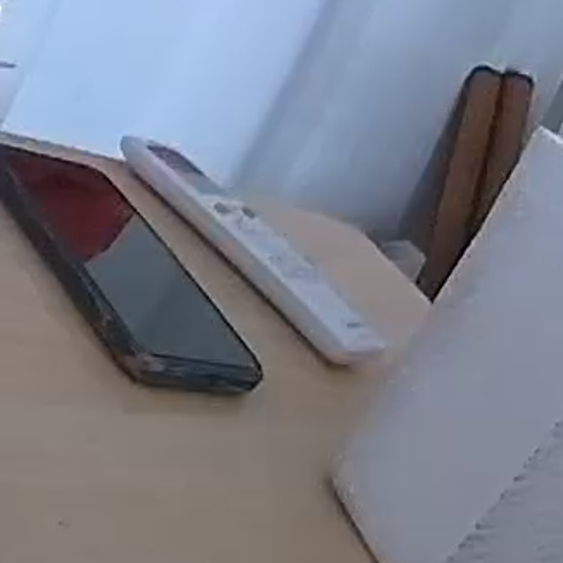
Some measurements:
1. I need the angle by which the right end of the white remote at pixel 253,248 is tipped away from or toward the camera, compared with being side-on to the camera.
26 degrees toward the camera
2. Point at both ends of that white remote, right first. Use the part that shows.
373,364 and 128,136
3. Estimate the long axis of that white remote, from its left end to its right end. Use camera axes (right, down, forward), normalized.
[0.69, 0.61, -0.40]
